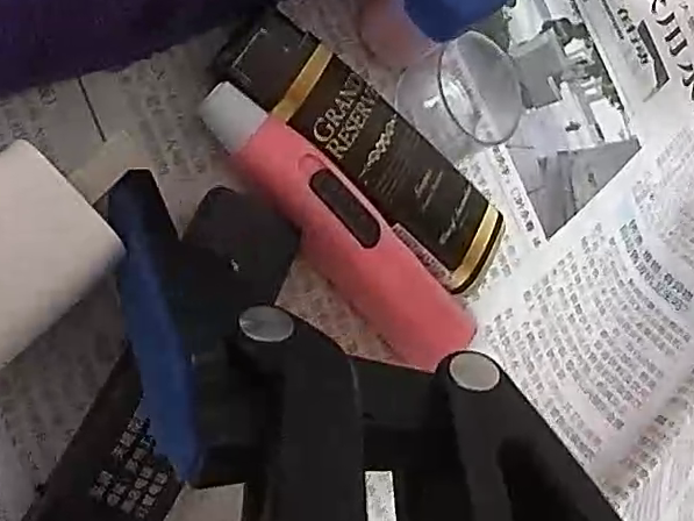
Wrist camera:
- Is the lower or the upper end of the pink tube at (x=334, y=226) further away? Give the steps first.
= Ends: upper (x=212, y=92); lower (x=451, y=361)
Axis, lower to upper (right, down, forward): x=-0.65, y=-0.71, z=-0.28
Result: the lower end
